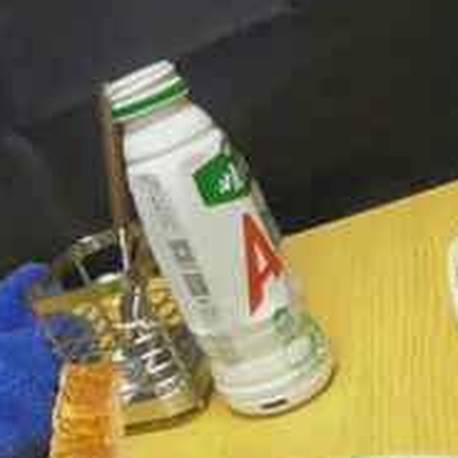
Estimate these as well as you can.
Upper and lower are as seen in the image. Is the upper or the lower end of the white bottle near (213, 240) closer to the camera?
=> Upper
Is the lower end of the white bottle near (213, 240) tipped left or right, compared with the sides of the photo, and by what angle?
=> Right by 25 deg
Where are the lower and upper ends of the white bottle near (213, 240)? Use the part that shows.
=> (289, 409) and (134, 71)
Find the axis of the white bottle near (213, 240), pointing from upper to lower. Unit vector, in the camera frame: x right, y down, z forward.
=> x=0.36, y=0.91, z=0.20
